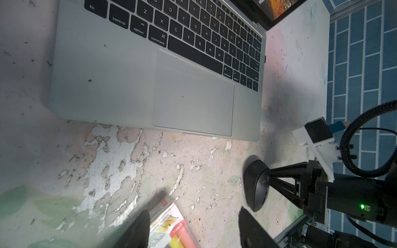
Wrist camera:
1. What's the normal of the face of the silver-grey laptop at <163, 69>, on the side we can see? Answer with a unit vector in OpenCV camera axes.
(0.60, -0.01, -0.80)
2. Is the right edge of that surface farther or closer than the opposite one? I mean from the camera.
farther
